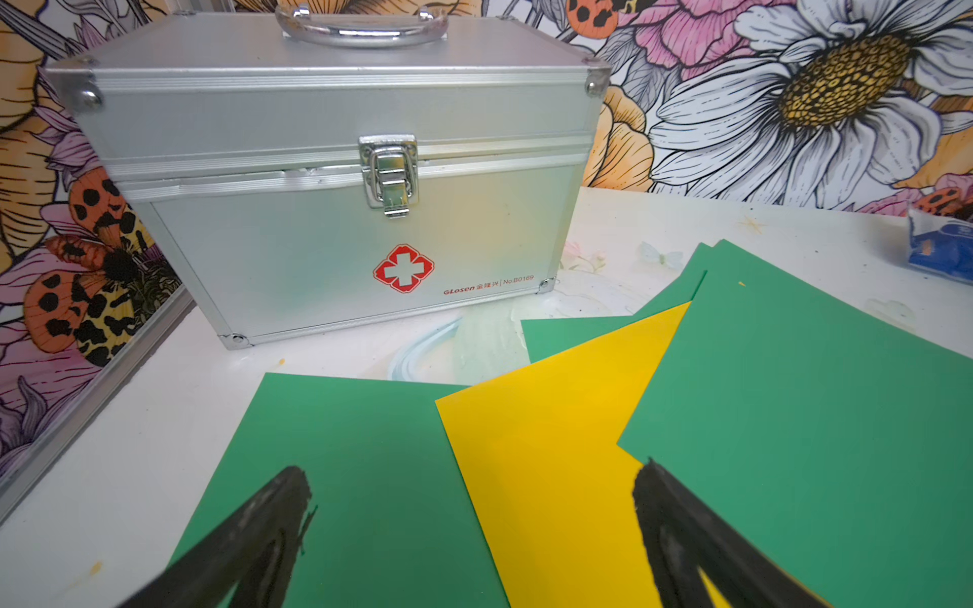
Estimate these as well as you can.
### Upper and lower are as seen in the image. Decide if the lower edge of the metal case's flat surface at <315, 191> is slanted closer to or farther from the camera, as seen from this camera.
farther from the camera

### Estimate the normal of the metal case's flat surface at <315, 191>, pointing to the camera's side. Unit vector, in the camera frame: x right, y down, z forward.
[0.31, 0.68, -0.67]

